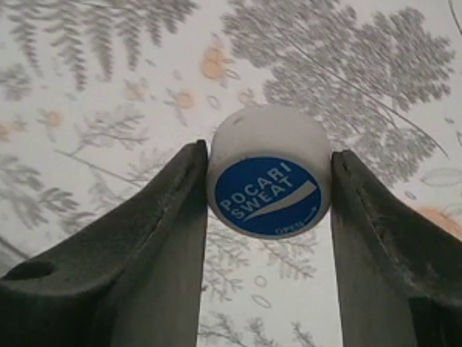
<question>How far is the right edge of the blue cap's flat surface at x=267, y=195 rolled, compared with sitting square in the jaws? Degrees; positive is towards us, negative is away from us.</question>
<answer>3</answer>
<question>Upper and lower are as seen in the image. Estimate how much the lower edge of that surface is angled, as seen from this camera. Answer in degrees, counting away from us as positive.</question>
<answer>44</answer>
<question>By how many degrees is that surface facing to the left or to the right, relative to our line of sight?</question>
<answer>6° to the left</answer>
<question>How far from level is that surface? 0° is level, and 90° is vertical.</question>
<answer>33°</answer>
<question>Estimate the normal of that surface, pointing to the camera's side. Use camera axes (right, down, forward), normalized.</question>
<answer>x=-0.12, y=0.67, z=-0.73</answer>
